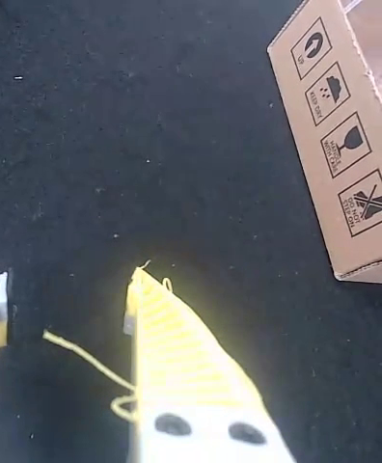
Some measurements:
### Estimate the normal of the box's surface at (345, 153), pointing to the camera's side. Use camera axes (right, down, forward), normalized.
(-0.91, -0.07, -0.40)

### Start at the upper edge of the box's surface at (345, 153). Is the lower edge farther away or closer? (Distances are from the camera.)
closer

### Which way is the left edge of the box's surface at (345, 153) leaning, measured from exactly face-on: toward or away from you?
away from me

